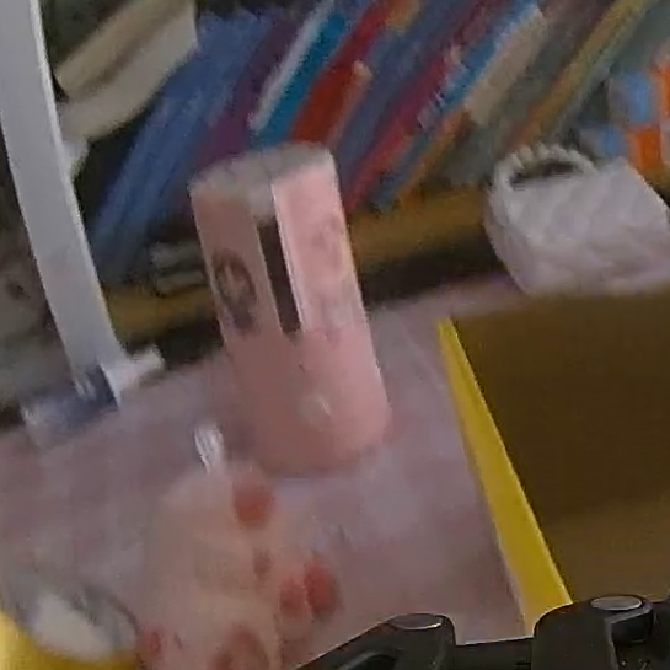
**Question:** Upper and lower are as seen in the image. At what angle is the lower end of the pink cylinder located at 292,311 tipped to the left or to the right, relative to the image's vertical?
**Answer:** to the right by 14 degrees

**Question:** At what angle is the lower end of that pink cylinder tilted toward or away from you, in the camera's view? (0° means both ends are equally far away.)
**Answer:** away from me by 22 degrees

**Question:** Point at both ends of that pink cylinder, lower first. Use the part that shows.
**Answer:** 336,468 and 260,151

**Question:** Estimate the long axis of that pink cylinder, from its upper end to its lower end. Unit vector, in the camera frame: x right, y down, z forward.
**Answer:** [0.23, 0.89, 0.40]

